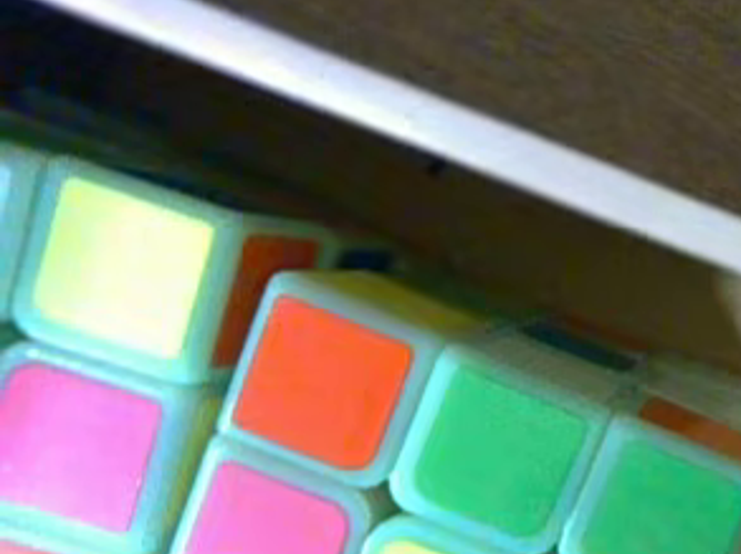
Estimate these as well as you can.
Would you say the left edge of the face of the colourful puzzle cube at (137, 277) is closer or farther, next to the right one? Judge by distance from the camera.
farther
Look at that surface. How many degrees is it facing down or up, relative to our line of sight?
0°
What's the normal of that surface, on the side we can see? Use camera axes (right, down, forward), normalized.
(-0.39, 0.00, -0.92)
